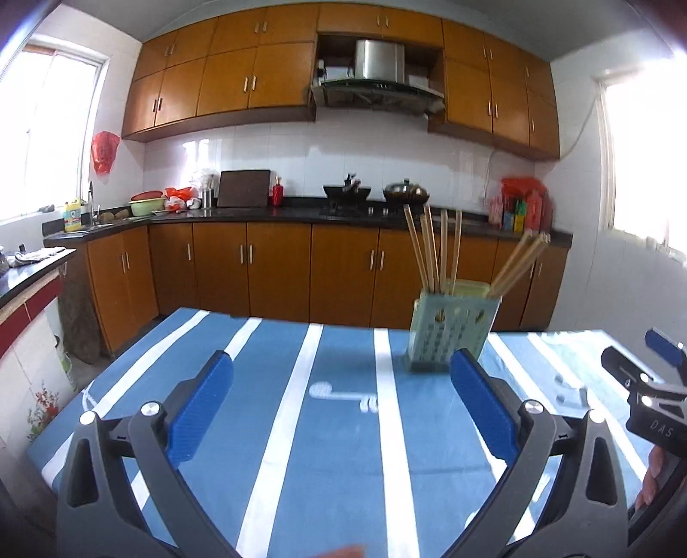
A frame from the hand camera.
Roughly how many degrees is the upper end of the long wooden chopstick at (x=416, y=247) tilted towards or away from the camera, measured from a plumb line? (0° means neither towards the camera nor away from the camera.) Towards the camera by 14 degrees.
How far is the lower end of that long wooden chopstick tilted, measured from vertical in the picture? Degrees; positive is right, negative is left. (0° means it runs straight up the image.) 14
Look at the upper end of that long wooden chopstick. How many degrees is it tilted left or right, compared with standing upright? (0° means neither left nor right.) Left by 21 degrees.
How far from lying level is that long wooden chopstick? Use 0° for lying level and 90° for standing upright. 65 degrees.
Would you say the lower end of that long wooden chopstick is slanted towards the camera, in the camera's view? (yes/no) No.
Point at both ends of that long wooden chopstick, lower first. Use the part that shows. (x=427, y=290) and (x=405, y=204)
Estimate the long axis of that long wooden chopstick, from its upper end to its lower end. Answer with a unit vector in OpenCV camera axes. x=0.34, y=0.85, z=0.41
